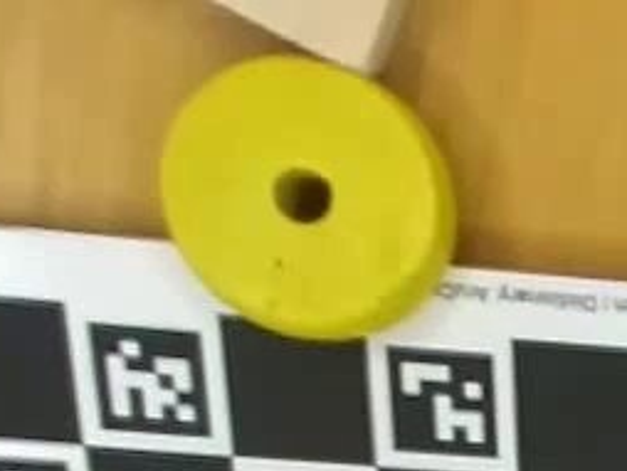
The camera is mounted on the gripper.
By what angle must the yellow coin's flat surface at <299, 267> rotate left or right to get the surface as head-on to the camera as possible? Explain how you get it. Normal (right, down, forward): [-0.31, -0.14, -0.94]
Result: turn it 19 degrees right
